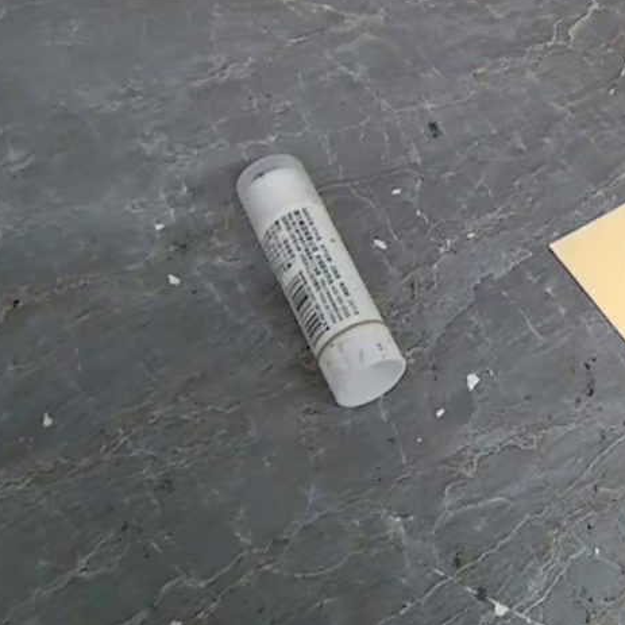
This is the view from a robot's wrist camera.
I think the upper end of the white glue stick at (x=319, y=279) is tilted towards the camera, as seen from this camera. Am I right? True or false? False.
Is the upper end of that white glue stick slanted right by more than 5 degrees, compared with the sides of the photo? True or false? False.
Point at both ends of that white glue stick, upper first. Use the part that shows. (x=260, y=158) and (x=376, y=398)
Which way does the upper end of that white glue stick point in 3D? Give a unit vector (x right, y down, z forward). x=-0.38, y=-0.77, z=0.51
